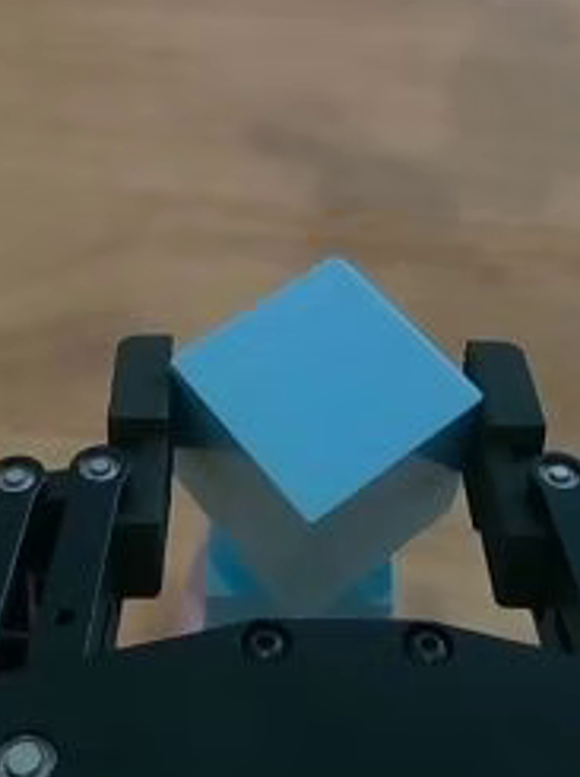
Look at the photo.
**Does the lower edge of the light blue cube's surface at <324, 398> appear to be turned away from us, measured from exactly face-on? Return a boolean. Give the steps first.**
Normal (right, down, forward): x=0.03, y=-0.56, z=-0.83
Result: False

